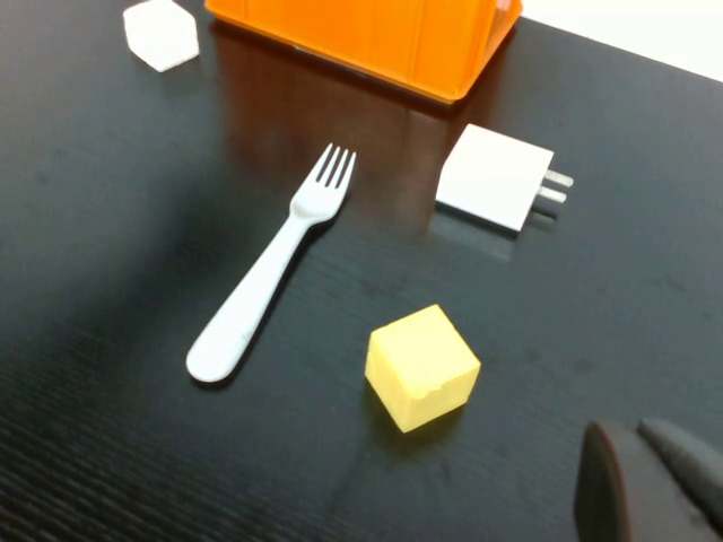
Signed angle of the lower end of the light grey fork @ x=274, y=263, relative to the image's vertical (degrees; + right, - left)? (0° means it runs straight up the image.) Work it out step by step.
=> Ends: lower x=195, y=378; upper x=351, y=150
Result: -34
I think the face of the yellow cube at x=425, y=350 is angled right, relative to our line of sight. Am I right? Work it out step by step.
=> Normal (right, down, forward): [0.07, -0.59, -0.80]
Result: Yes
